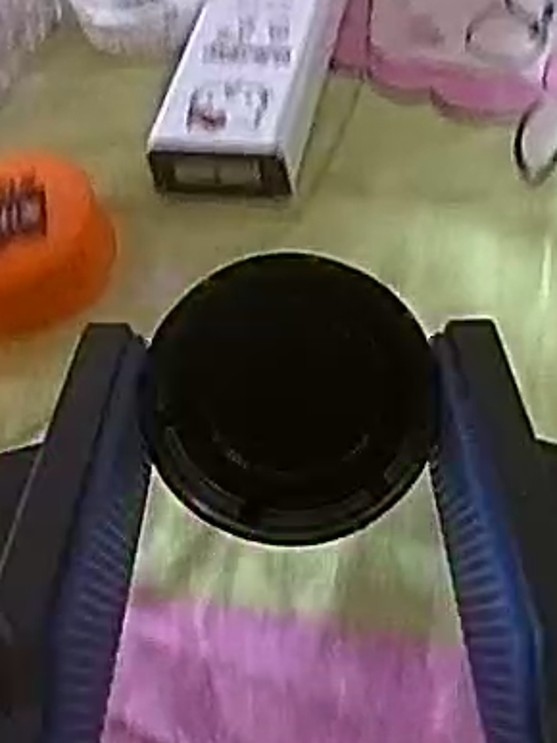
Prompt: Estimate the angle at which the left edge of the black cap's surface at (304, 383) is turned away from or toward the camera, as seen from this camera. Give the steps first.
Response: Normal (right, down, forward): [-0.11, 0.28, -0.95]
Result: Away from the camera by 5 degrees

